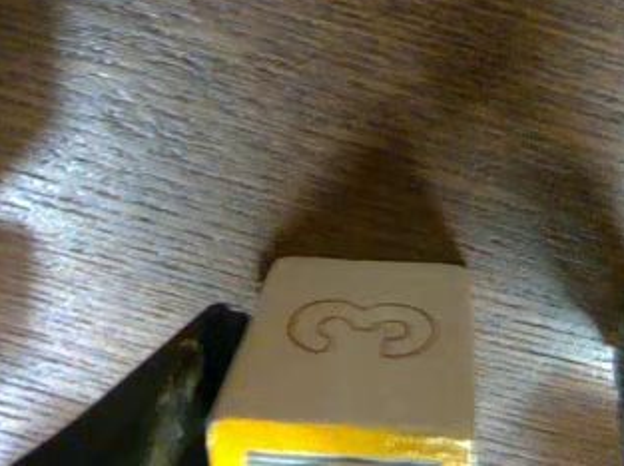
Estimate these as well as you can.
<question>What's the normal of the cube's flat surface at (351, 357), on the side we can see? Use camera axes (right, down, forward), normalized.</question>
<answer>x=-0.05, y=-0.83, z=-0.56</answer>
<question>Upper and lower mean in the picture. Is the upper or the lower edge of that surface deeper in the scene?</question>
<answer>upper</answer>
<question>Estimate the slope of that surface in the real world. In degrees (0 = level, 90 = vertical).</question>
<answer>89 deg</answer>
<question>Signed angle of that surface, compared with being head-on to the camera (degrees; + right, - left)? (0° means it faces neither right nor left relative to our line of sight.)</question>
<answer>-2</answer>
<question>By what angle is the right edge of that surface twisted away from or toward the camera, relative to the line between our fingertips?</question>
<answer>1 deg away</answer>
